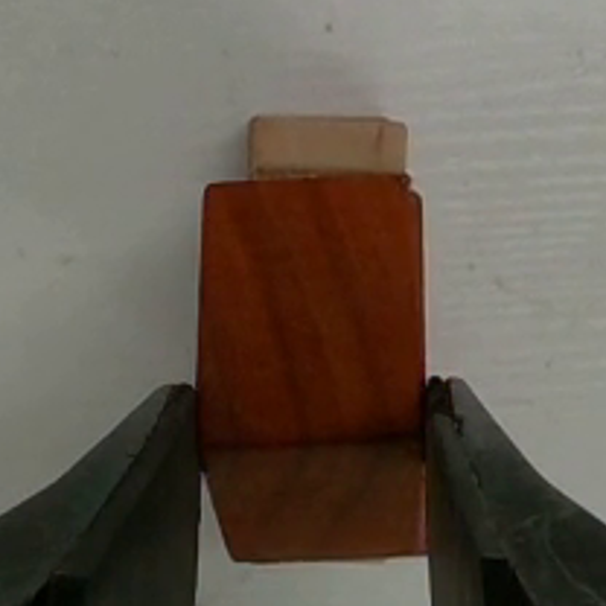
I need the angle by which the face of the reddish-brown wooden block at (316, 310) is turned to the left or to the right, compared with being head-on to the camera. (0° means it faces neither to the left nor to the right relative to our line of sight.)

to the left by 3 deg

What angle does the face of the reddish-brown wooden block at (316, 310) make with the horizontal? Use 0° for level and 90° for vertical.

27 deg

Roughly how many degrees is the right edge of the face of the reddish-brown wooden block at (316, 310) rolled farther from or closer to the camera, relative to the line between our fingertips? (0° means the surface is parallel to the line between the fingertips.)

0 deg

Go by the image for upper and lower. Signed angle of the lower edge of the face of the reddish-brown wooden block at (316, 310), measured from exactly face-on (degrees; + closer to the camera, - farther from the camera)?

16

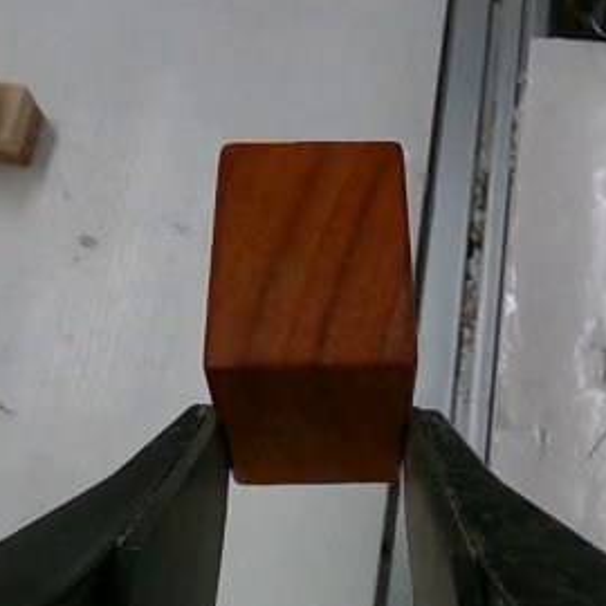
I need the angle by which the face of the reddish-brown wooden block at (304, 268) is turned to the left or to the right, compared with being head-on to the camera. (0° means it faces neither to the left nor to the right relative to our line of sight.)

0 deg

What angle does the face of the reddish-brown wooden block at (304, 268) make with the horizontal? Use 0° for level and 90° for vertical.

12 deg

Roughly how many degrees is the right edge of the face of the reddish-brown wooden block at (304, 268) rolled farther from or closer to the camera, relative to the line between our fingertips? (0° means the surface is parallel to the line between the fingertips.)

farther from the camera by 3 deg

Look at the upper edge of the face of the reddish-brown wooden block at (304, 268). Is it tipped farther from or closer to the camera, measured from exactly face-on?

farther from the camera

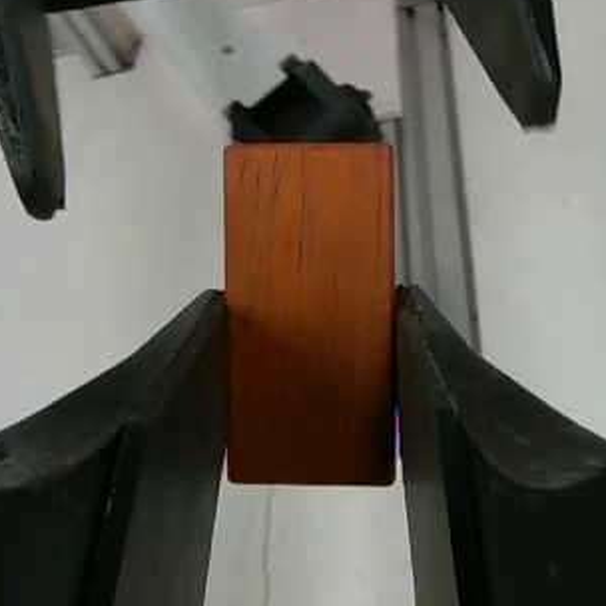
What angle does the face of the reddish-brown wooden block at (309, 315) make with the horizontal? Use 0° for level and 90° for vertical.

43 deg

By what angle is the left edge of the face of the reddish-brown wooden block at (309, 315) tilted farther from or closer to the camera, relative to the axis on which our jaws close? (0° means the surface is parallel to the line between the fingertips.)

0 deg

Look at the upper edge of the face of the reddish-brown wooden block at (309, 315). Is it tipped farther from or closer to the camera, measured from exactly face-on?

closer to the camera

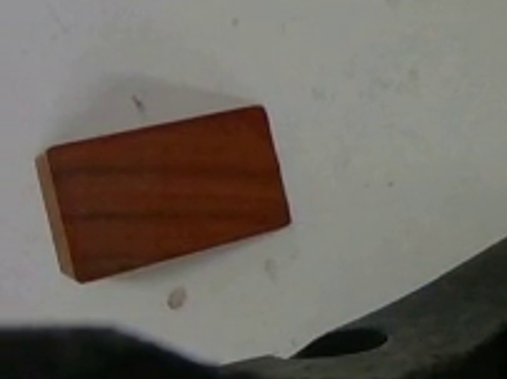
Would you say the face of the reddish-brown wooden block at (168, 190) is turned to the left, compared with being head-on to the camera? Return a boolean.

false

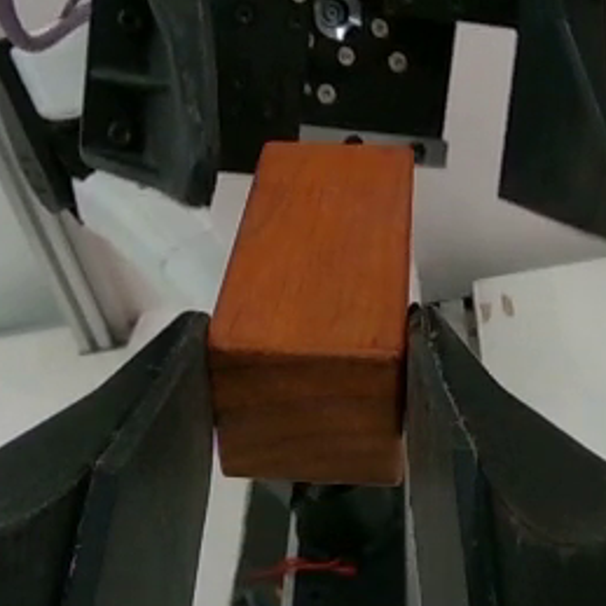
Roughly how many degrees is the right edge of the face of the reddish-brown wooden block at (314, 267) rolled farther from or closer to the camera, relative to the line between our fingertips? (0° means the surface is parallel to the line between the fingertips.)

closer to the camera by 2 deg

